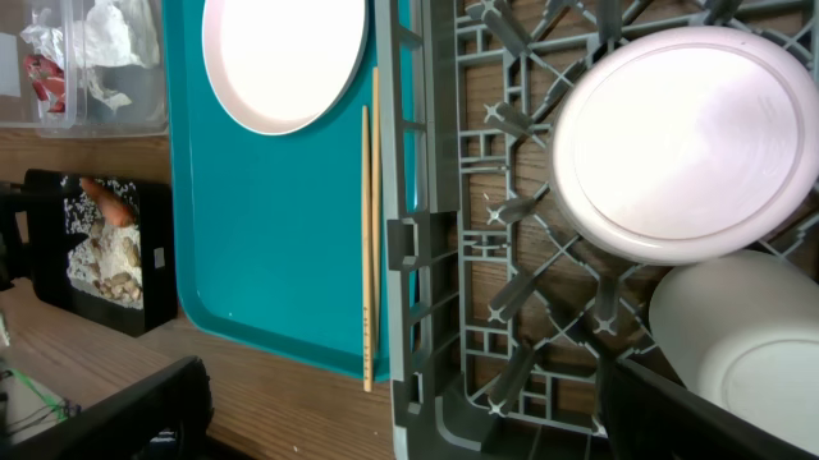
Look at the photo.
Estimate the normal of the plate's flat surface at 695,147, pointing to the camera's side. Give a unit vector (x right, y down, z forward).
x=-0.46, y=0.15, z=-0.87

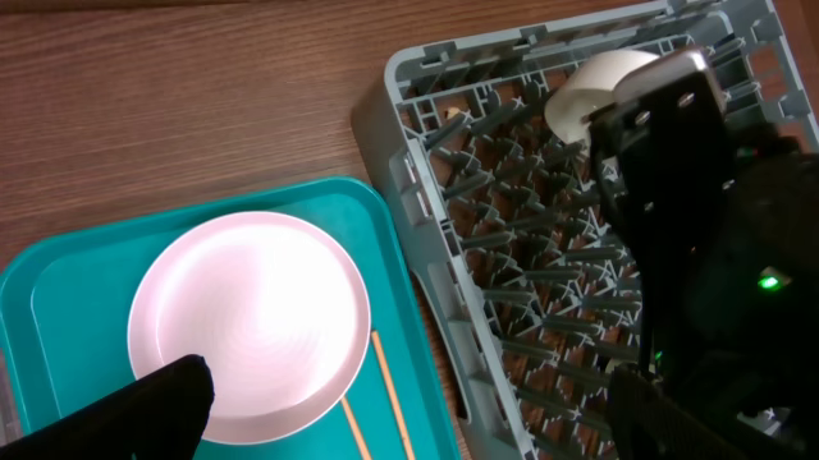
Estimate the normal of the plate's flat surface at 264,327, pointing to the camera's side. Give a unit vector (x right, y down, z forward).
x=0.30, y=-0.13, z=-0.94

